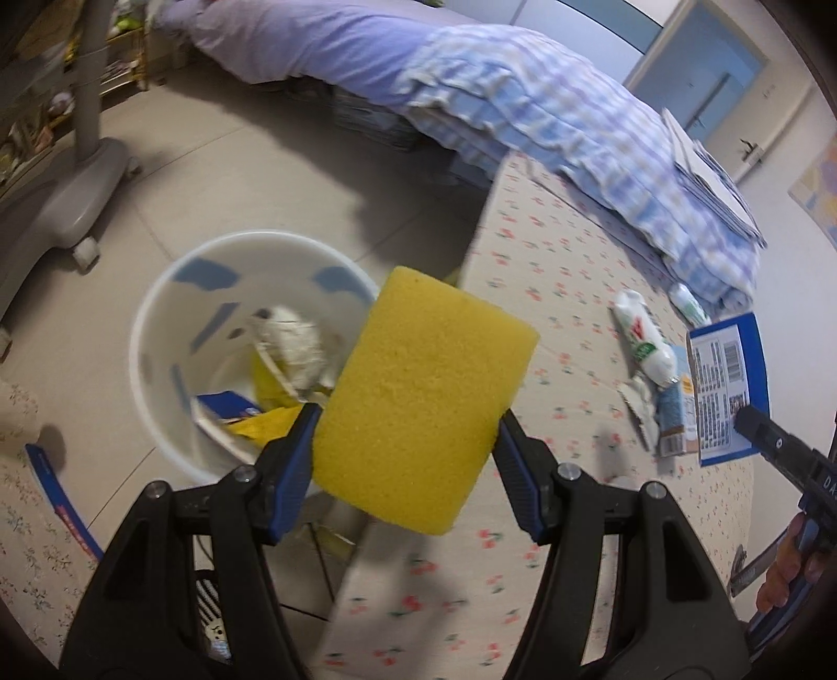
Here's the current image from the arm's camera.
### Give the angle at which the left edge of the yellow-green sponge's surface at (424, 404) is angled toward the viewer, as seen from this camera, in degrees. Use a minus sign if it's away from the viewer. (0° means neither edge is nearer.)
7

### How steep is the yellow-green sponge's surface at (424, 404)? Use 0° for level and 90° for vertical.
21°

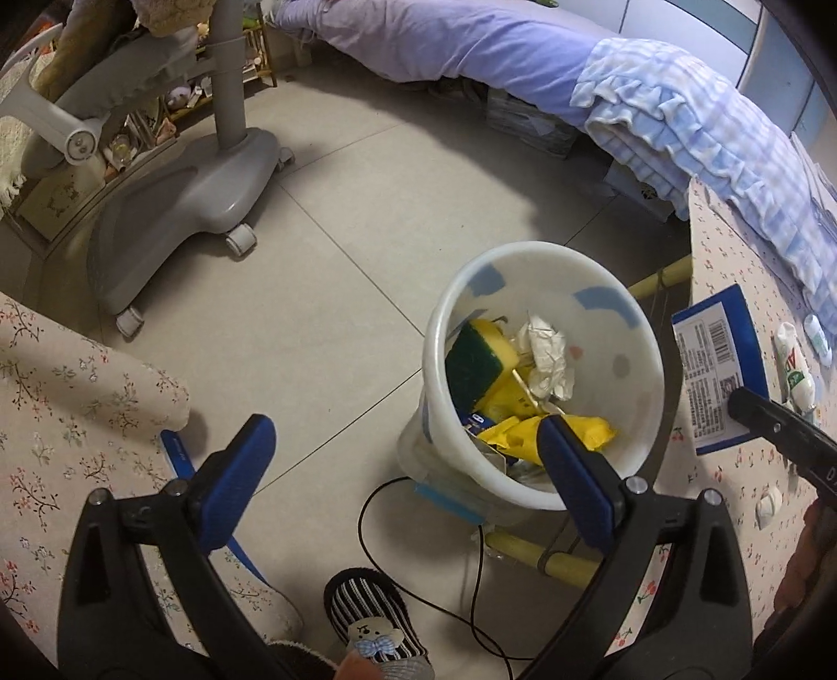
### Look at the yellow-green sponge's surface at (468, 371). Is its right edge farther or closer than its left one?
closer

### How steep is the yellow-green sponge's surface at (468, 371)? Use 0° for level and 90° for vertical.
69°

